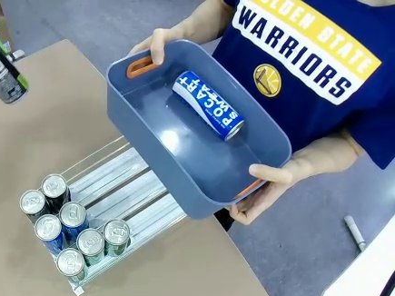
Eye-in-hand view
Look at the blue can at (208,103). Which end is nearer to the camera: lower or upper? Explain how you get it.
Ends: upper (180,75); lower (235,133)
Axis, lower to upper (right, down, forward): (-0.64, -0.74, 0.19)
Result: The lower end
